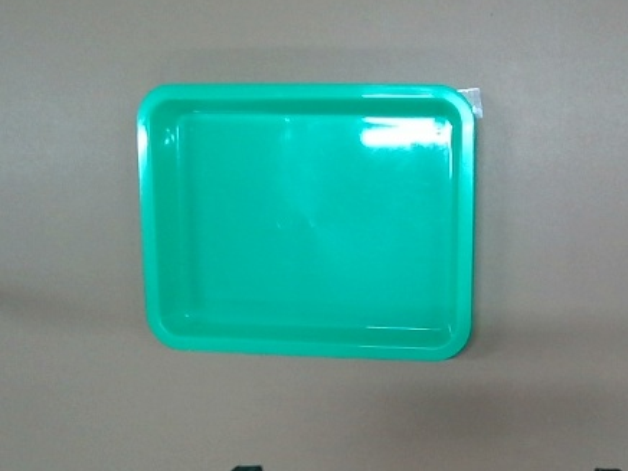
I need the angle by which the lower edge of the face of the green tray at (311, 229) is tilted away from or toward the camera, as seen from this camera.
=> 3° away
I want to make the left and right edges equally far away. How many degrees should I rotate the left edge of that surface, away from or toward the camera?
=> turn it 19° toward the camera
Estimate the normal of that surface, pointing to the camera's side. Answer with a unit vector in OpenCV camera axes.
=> x=-0.33, y=0.06, z=-0.94
